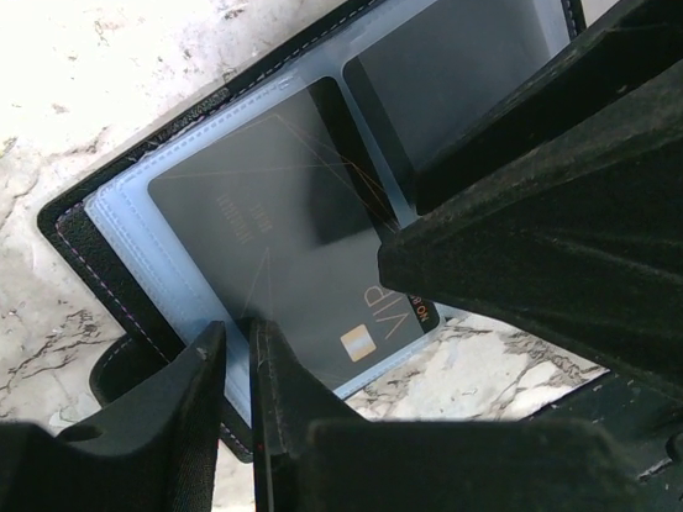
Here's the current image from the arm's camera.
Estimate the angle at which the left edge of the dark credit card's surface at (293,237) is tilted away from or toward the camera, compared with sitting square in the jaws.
12° toward.

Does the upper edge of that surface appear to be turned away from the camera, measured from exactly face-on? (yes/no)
No.

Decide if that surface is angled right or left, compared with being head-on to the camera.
Right.

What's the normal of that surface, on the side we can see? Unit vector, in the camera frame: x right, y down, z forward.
[0.34, 0.35, -0.87]

